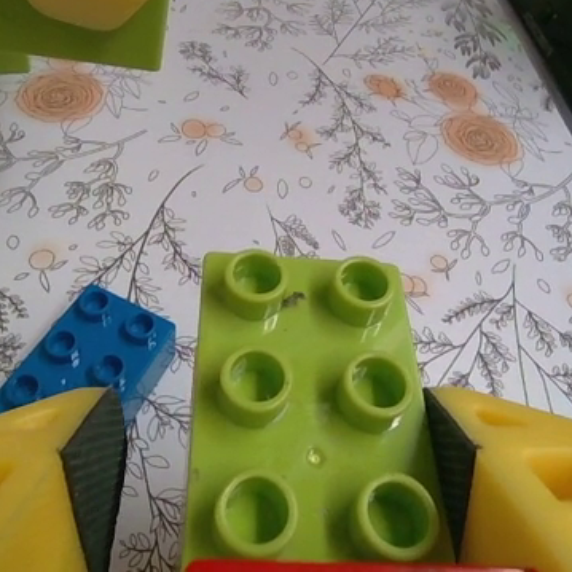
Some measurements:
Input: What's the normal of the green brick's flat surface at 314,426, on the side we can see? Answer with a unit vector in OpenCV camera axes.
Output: (0.17, -0.56, -0.81)
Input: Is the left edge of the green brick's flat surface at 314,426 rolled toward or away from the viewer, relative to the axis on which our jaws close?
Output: toward the viewer
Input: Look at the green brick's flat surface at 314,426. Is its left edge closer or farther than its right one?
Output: closer
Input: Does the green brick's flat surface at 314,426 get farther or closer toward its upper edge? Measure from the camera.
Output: farther
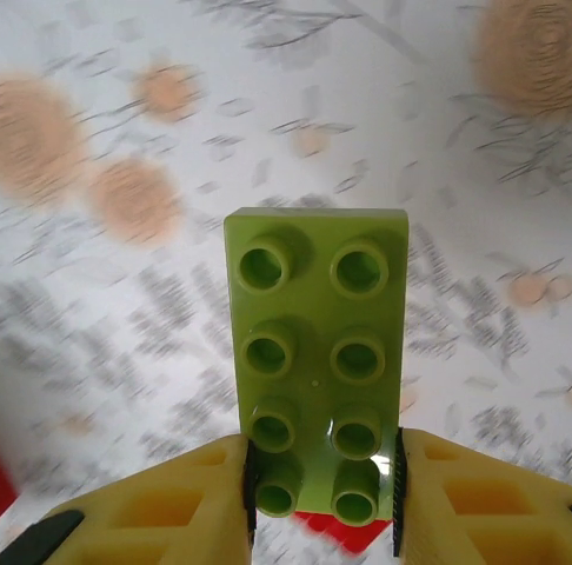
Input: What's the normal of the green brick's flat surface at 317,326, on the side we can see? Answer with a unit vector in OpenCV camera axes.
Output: (-0.15, 0.31, -0.94)
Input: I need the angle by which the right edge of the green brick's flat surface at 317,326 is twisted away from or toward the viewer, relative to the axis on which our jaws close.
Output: 6 deg toward the viewer
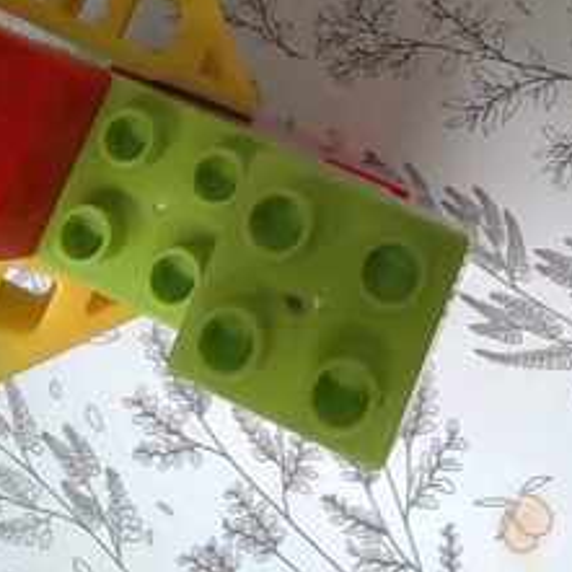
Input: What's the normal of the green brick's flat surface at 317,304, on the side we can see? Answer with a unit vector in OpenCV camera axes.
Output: (-0.15, 0.10, -0.98)
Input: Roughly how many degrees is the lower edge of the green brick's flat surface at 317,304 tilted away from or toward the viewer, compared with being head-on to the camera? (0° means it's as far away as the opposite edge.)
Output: 7 deg away from the viewer
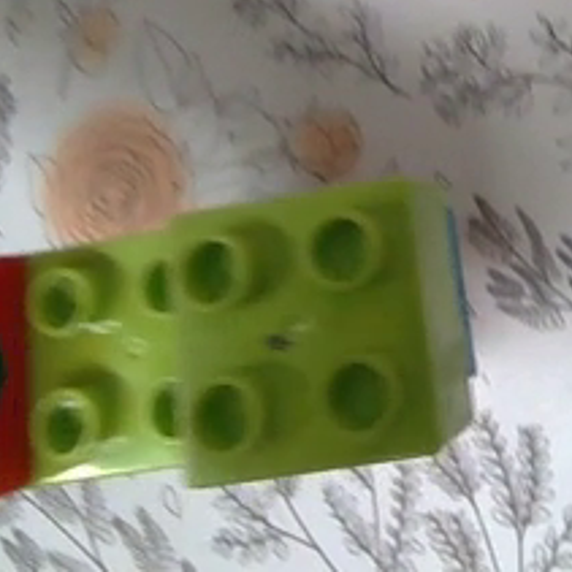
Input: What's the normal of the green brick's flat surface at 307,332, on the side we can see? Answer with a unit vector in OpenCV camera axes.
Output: (-0.26, -0.07, -0.96)
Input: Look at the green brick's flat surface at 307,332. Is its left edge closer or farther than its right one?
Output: farther
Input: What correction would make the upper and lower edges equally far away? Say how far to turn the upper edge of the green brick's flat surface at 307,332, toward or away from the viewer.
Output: turn it 2 deg toward the viewer
